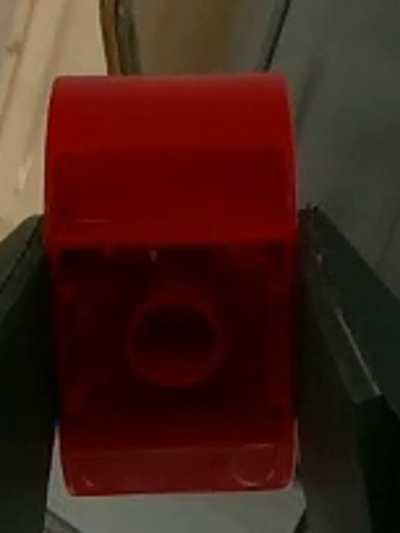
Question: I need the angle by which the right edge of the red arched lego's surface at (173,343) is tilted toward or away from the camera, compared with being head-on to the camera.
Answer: 0°

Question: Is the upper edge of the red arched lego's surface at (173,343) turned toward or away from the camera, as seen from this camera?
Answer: toward the camera

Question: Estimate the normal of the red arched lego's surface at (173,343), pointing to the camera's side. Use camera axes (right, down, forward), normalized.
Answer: (0.03, 0.36, -0.93)

